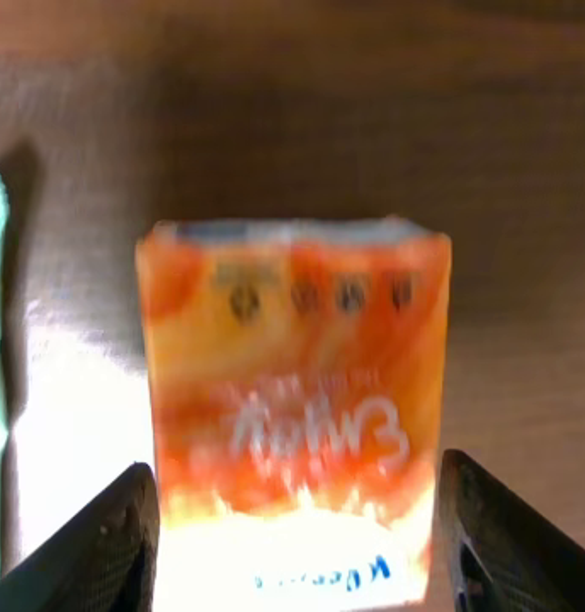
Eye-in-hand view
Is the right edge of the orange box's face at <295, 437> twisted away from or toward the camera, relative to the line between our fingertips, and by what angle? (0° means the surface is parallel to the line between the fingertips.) Away from the camera by 6°
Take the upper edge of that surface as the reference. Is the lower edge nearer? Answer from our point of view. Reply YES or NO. NO
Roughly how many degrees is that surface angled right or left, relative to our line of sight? Right by 7°
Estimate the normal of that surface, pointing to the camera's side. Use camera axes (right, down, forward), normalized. x=0.10, y=0.26, z=-0.96
